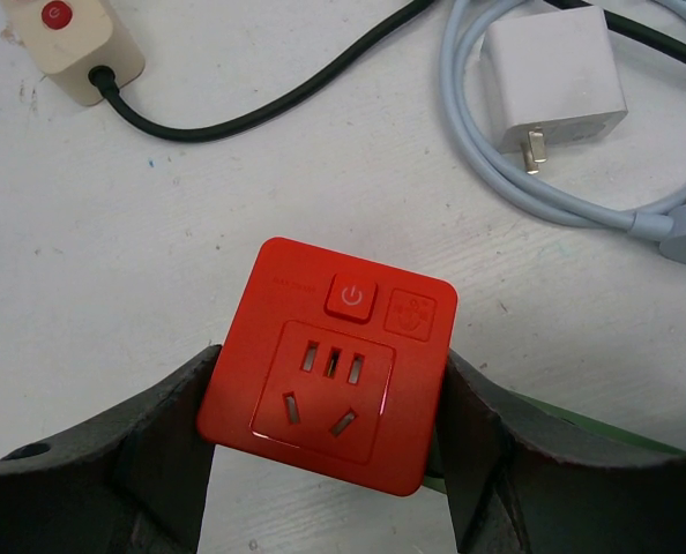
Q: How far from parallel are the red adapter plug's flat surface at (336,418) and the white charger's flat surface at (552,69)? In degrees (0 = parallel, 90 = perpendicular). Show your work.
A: Normal (right, down, forward): x=-0.01, y=-0.33, z=-0.95
Other normal: x=-0.14, y=-0.16, z=-0.98
Result: 12 degrees
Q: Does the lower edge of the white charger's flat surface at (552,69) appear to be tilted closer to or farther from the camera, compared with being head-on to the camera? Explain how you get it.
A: Normal (right, down, forward): x=-0.14, y=-0.16, z=-0.98
Result: Closer
